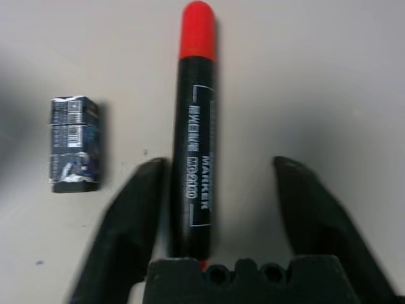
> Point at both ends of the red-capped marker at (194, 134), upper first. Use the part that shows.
(199, 0) and (190, 260)
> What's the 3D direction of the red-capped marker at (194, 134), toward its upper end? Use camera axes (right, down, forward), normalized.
[0.03, -0.99, 0.15]
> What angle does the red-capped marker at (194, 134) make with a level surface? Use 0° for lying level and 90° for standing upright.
1°
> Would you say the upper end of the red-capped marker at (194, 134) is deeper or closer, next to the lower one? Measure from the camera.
Deeper
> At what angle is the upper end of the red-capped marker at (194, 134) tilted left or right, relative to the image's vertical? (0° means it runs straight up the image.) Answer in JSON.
{"direction": "right", "degrees": 2}
